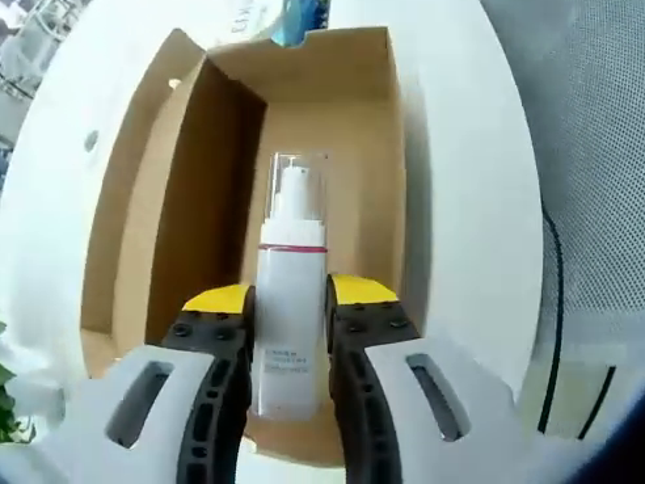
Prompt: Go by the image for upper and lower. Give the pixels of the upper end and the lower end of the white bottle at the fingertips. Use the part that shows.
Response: (296, 154) and (285, 419)

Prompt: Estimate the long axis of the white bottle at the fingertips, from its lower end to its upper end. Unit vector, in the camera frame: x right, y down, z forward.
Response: x=0.00, y=-1.00, z=0.10

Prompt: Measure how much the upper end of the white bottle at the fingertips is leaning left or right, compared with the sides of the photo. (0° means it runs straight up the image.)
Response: 2 degrees right

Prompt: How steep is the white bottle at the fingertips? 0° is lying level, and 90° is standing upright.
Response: 1 degree

